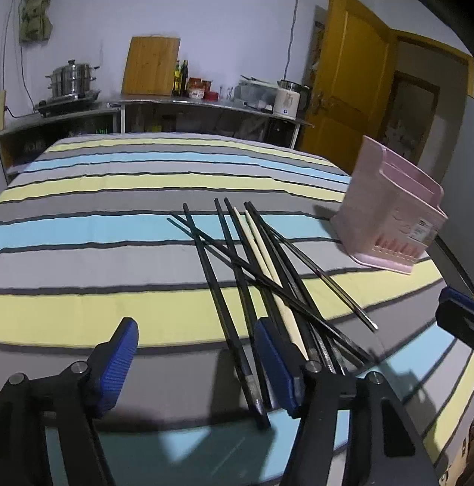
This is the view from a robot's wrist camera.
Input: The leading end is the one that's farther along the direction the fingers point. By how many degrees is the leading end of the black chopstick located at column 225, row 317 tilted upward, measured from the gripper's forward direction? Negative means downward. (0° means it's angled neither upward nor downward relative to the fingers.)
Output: 31
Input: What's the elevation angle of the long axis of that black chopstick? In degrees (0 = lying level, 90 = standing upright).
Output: 1 degree
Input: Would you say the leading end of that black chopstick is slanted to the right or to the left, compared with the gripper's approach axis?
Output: Left
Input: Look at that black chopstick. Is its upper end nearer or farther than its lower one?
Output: Farther
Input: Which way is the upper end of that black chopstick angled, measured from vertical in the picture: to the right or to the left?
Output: Left
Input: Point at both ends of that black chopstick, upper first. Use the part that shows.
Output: column 184, row 203 and column 263, row 429
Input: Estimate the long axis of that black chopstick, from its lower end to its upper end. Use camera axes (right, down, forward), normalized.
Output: x=-0.35, y=-0.66, z=0.67
